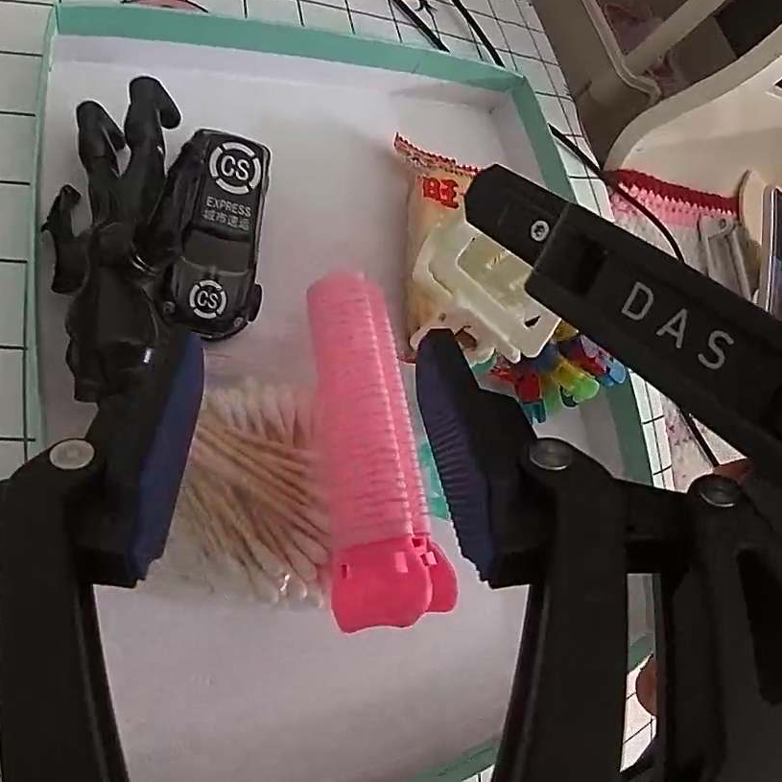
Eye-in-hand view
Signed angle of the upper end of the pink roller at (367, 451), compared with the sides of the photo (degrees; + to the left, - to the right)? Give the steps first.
Ends: upper (345, 271); lower (386, 629)
Result: 6

